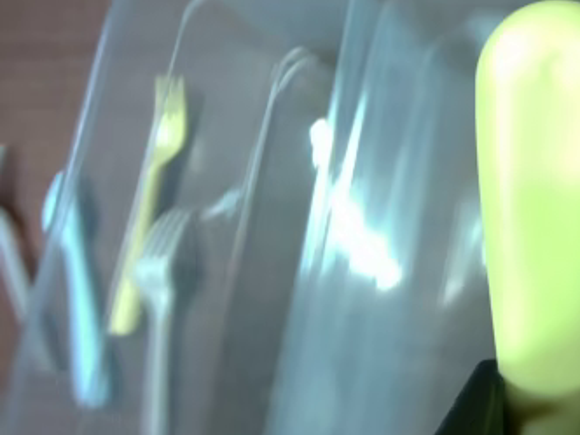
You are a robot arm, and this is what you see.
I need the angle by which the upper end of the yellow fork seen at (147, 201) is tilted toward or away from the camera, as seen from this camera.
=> 2° toward
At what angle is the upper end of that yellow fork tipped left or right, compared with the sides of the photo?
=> 15° right
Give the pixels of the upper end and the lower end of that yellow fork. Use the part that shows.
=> (181, 77) and (110, 334)
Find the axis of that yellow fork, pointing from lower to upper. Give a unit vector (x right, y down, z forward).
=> (0.20, -0.98, -0.01)
